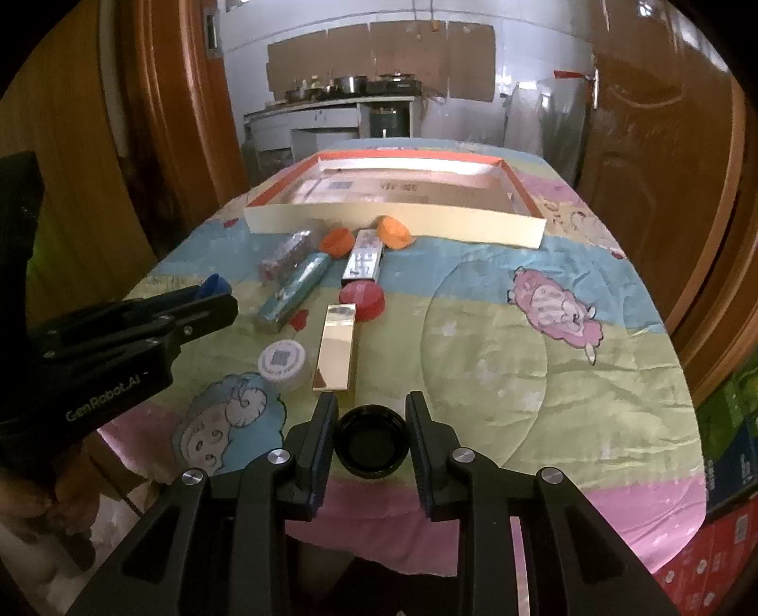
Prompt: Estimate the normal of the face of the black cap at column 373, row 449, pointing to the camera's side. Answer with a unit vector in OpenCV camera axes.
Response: (-0.03, -0.38, -0.92)

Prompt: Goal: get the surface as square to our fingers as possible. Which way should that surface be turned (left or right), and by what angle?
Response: Turn it 3° right.

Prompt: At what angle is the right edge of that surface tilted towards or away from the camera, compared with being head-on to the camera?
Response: 2° towards the camera.

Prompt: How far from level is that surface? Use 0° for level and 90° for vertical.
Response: 24°.

